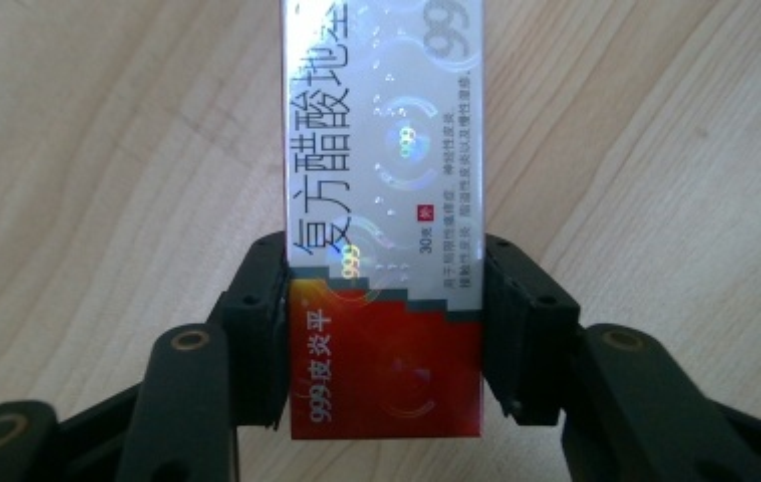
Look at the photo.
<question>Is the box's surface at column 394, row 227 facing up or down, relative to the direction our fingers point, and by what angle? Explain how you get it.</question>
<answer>Normal (right, down, forward): [0.06, 0.04, -1.00]
Fingers: [-0.10, -0.30, 0.95]
Result: Up by 15°</answer>
